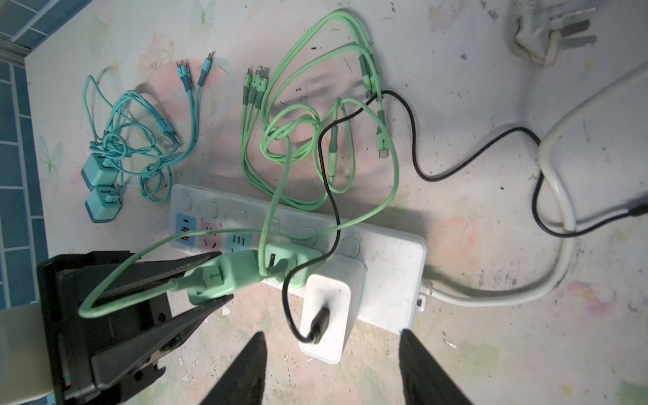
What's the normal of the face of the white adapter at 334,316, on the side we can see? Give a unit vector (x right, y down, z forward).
(-0.38, 0.05, -0.92)
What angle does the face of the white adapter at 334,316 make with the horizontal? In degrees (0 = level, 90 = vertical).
2°.
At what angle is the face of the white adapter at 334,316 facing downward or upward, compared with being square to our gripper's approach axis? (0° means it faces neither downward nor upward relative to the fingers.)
Upward by 22°.
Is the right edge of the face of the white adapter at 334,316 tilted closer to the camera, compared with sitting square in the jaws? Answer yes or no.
Yes.
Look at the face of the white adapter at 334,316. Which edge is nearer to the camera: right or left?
The right edge.
